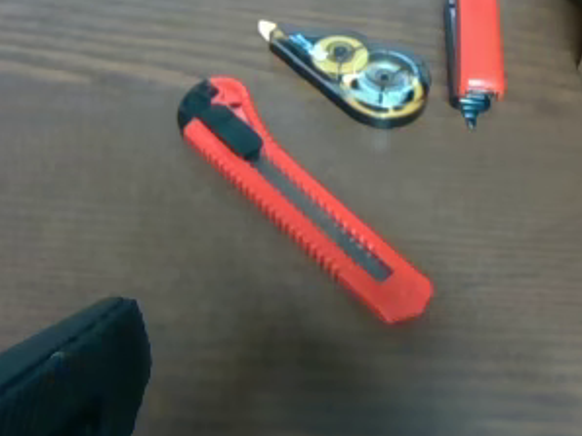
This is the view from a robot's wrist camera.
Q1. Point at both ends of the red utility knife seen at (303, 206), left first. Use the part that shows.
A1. (186, 95) and (418, 314)

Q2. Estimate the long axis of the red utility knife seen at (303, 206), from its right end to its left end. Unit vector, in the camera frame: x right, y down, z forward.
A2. [-0.65, -0.64, 0.41]

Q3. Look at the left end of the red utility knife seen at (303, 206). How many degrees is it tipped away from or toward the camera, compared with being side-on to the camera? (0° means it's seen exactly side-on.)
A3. 26° away from the camera

